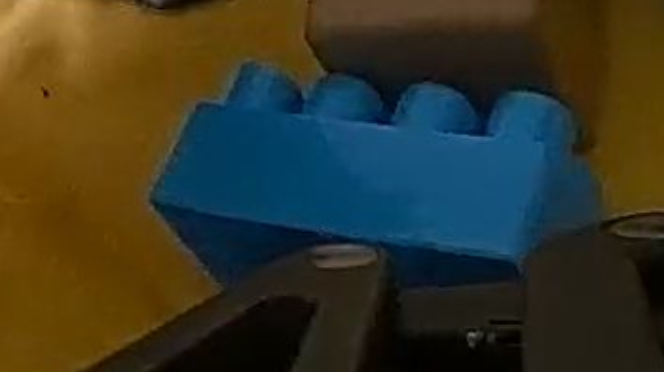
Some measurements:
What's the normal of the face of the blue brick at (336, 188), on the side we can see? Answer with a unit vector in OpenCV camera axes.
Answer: (-0.41, -0.49, -0.77)
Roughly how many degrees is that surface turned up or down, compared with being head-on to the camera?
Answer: 32 degrees up.
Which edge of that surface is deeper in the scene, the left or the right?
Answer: Left.
